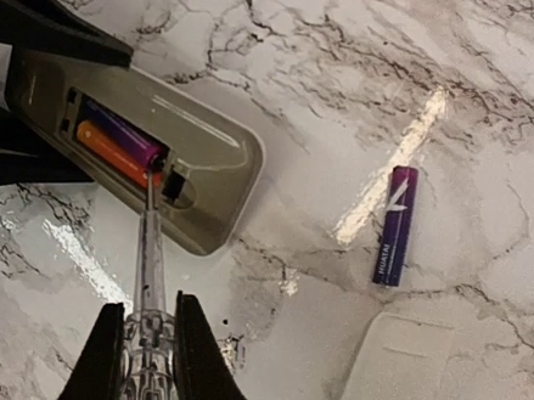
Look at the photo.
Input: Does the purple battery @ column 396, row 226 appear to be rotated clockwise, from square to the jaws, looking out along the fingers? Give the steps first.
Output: Ends: upper column 406, row 166; lower column 383, row 285
Axis, lower to upper (right, down, forward): [0.23, -0.97, 0.10]
Fingers: [-0.26, -0.63, 0.73]
Result: Yep
